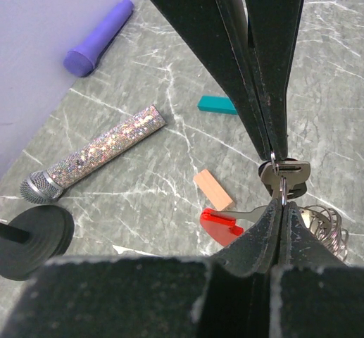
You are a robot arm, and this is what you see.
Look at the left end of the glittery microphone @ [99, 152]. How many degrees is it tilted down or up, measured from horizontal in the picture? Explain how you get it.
Ends: left [25, 199]; right [160, 114]
Result: down by 32°

